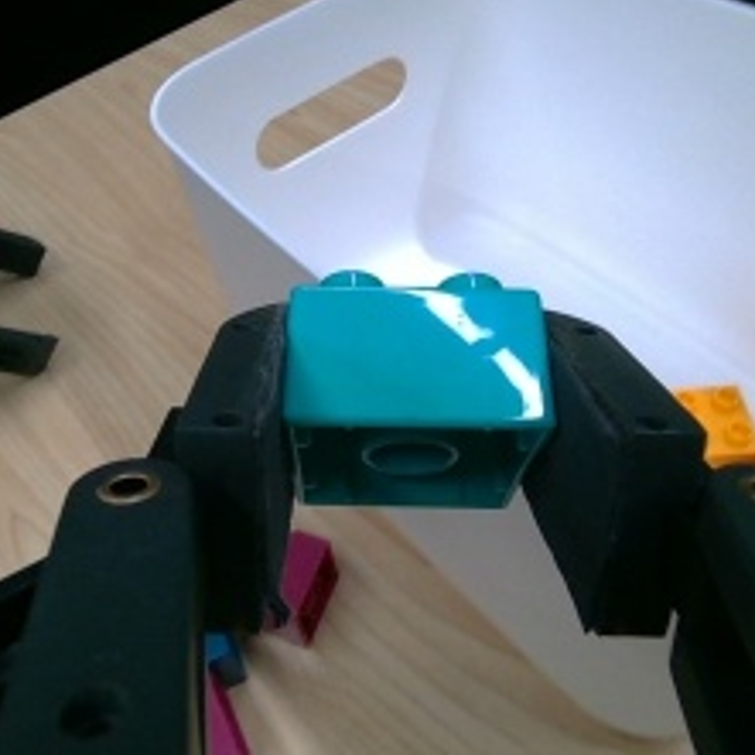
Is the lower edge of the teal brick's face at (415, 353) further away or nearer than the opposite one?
Nearer.
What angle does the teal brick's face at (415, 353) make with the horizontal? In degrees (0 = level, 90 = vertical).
13°.
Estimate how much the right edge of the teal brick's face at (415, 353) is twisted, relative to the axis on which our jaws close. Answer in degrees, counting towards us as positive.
4
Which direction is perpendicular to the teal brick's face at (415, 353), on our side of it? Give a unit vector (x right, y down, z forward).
(-0.03, -0.42, -0.91)
